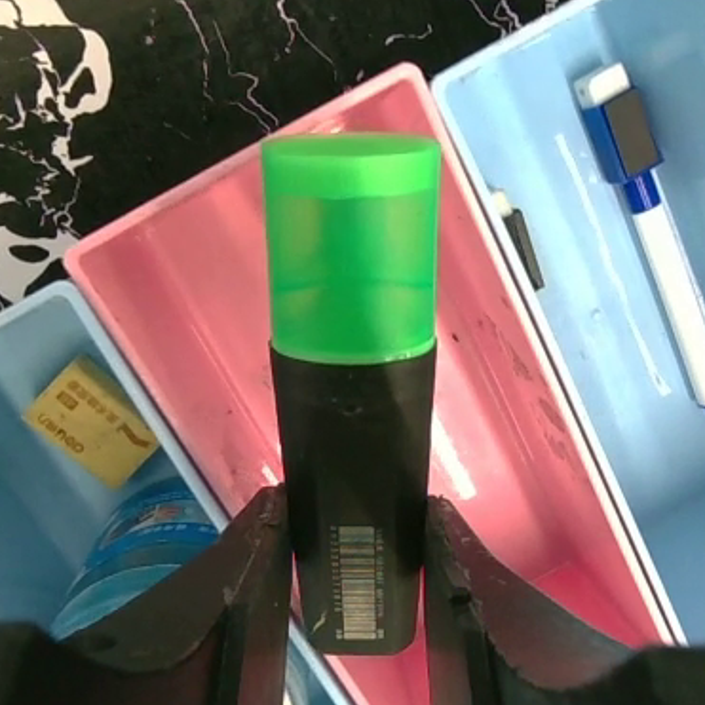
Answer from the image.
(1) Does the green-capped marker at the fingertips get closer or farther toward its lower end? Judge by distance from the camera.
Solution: Farther
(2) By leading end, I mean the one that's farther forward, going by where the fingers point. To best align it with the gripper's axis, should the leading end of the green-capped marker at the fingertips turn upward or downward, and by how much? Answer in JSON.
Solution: {"turn": "down", "degrees": 72}
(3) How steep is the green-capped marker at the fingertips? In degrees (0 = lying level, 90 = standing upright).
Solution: 16 deg
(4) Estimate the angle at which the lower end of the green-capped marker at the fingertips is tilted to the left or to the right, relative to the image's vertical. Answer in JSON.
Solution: {"direction": "none", "degrees": 0}
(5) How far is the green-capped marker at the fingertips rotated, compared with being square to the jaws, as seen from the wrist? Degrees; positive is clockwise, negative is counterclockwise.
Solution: 0
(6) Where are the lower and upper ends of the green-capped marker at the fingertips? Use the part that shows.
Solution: (355, 653) and (351, 133)
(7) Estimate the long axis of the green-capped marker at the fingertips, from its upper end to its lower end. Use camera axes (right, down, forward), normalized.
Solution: x=0.01, y=0.89, z=0.46
